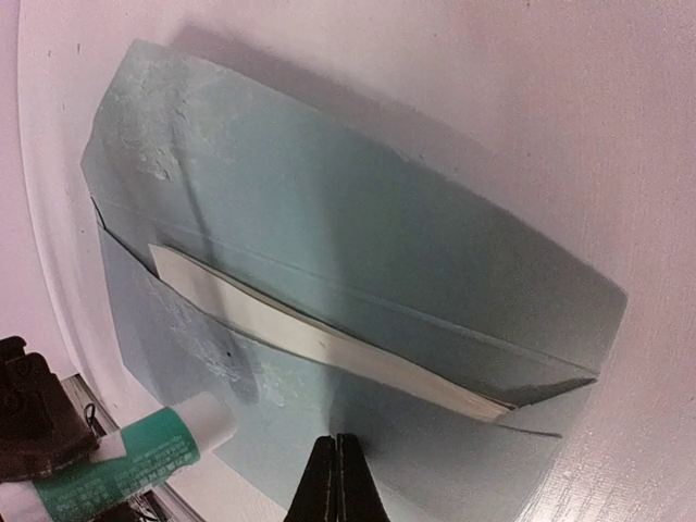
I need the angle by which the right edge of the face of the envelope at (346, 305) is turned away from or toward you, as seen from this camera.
39 degrees toward

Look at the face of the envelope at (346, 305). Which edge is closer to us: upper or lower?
upper

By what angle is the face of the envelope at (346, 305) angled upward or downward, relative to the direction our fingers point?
6 degrees up

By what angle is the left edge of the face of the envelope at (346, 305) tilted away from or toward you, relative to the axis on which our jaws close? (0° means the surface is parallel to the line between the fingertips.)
37 degrees away

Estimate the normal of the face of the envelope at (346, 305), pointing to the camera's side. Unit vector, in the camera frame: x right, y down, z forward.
x=-0.58, y=0.28, z=-0.76

